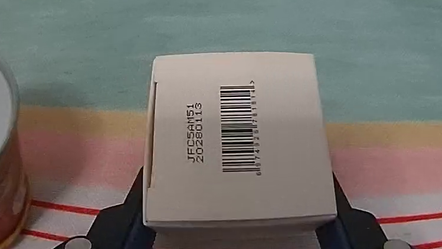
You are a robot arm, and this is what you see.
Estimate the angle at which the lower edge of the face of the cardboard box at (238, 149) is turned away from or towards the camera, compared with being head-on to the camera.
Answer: towards the camera by 18°
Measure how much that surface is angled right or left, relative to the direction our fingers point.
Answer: 0°
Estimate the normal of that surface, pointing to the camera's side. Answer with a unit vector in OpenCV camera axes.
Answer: x=-0.02, y=-0.37, z=-0.93
